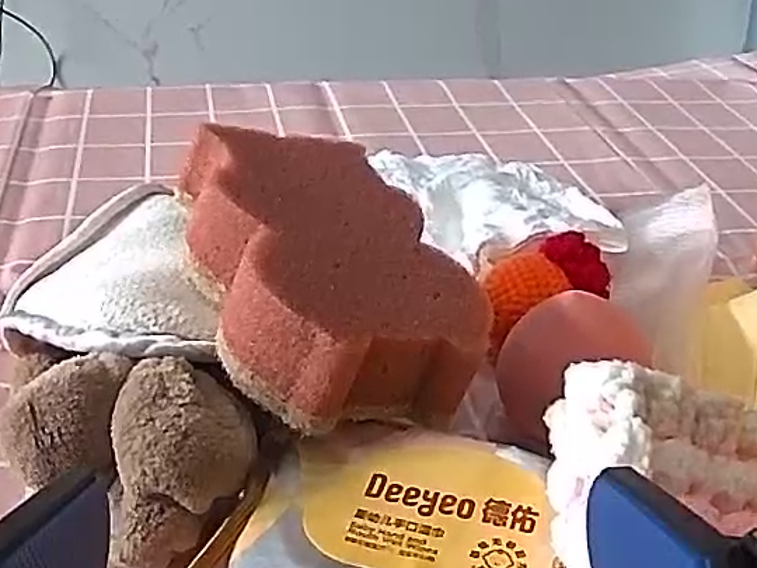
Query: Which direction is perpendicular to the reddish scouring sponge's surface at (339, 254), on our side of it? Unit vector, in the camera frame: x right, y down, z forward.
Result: (0.35, -0.79, -0.50)
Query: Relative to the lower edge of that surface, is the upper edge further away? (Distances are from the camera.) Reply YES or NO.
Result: YES
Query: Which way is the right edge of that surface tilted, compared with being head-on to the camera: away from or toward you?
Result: away from me
